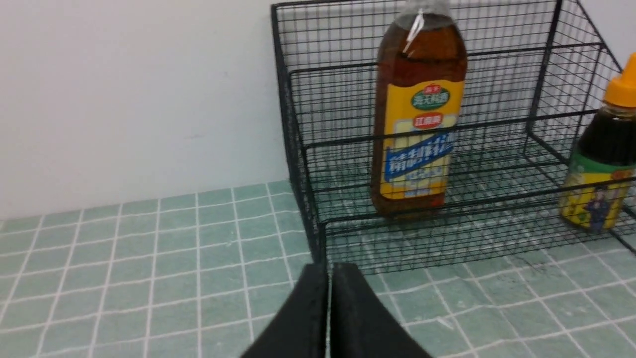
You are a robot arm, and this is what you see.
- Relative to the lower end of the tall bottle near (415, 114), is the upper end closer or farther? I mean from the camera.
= Closer.
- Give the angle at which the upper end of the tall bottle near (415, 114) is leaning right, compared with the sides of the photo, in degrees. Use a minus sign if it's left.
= 6
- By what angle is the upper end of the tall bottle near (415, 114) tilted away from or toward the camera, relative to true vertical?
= 2 degrees toward the camera.
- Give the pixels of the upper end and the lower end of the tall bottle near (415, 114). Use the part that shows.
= (427, 2) and (403, 216)
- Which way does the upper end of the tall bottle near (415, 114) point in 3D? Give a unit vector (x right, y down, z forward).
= [-0.02, -0.83, -0.56]
